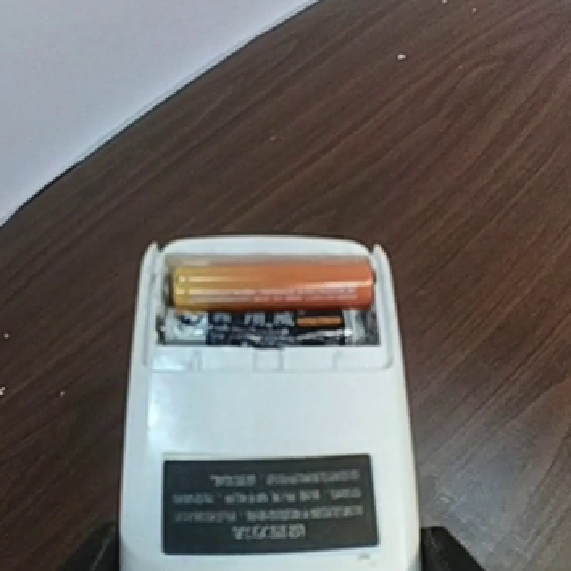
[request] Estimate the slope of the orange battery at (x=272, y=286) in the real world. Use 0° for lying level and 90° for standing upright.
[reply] 18 degrees.
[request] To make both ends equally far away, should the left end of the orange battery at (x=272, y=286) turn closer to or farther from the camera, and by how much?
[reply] Turn it farther from the camera by 3 degrees.
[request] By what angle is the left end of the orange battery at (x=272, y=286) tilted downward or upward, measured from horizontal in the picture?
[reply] 0 degrees.
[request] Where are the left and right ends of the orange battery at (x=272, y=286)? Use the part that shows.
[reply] (x=171, y=286) and (x=373, y=285)
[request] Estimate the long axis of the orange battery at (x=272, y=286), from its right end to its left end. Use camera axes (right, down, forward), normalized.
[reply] [-1.00, 0.01, -0.07]
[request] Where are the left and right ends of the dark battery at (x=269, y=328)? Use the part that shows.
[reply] (x=163, y=328) and (x=374, y=327)
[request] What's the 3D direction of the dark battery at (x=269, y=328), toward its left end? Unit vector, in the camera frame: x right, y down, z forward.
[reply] [-1.00, 0.00, -0.08]
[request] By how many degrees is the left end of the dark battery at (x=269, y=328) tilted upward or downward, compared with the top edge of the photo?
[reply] 0 degrees.
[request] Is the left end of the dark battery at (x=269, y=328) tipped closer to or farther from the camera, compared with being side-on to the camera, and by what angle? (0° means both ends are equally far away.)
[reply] Closer by 3 degrees.
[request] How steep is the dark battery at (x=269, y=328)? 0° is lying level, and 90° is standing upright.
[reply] 18 degrees.
